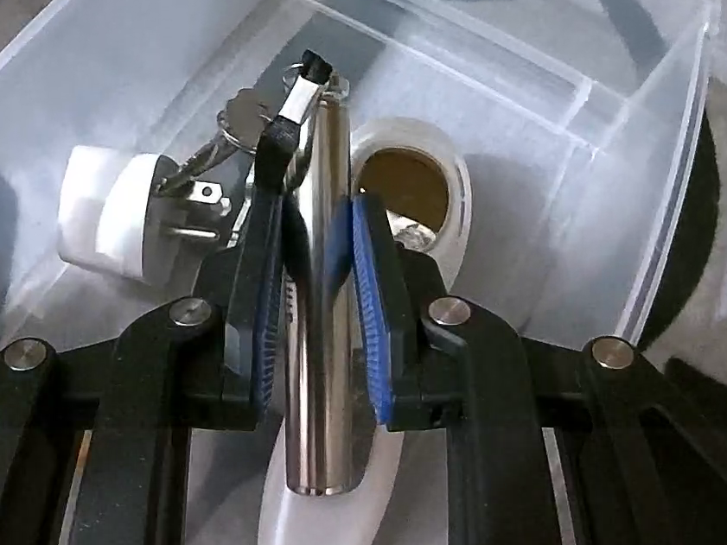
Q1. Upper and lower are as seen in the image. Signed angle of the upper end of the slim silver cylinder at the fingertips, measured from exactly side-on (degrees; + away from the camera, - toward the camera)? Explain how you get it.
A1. Ends: upper (328, 78); lower (314, 495)
Axis, lower to upper (right, down, forward): (0.02, -1.00, -0.02)
Result: -3

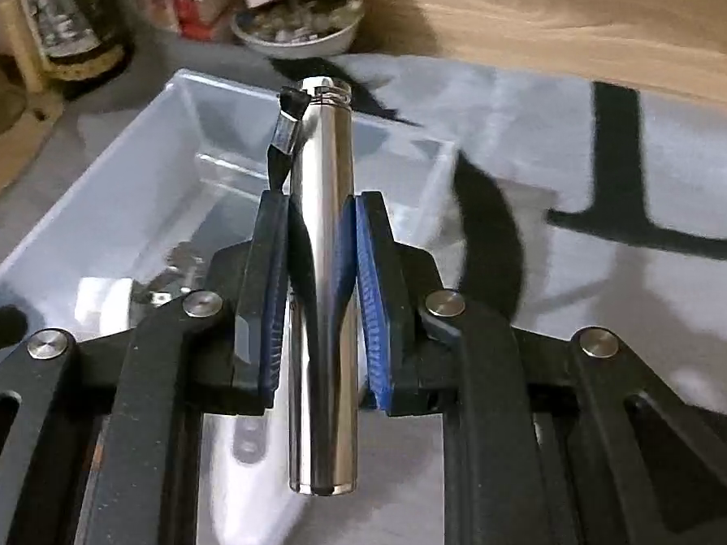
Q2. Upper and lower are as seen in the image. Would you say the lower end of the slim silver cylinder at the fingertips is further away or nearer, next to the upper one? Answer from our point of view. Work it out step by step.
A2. Ends: lower (323, 495); upper (321, 78)
Axis, upper to lower (right, down, forward): (0.04, 0.98, -0.22)
Result: nearer

